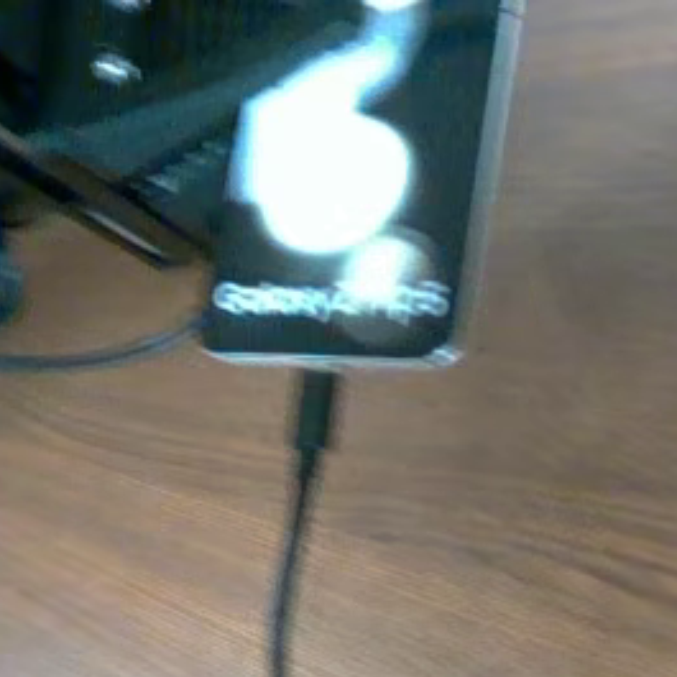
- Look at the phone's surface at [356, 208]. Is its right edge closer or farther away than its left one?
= closer
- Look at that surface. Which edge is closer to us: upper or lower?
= lower
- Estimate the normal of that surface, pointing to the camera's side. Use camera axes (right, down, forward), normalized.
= x=-0.48, y=-0.31, z=-0.82
